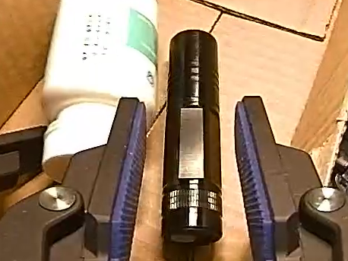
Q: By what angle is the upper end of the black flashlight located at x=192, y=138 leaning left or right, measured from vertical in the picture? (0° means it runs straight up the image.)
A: 2 degrees right
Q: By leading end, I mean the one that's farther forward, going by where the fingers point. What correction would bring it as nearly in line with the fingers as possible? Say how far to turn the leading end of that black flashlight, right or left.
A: turn it 2 degrees left
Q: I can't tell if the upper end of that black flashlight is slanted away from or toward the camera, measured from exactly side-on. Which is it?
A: away
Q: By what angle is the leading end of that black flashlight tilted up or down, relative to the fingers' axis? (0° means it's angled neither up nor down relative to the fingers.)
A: 27 degrees up
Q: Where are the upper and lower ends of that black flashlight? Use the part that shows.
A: x=195, y=30 and x=189, y=245
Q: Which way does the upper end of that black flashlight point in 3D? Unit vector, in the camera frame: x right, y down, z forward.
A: x=0.05, y=-0.86, z=0.50
